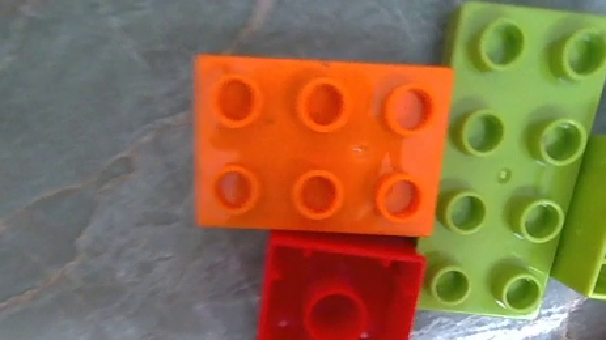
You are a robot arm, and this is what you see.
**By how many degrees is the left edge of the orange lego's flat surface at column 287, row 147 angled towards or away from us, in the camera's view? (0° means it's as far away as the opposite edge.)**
0°

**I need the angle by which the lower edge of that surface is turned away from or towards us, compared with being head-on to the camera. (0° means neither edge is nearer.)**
0°

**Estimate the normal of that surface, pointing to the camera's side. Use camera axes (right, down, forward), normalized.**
(0.03, 0.04, -1.00)

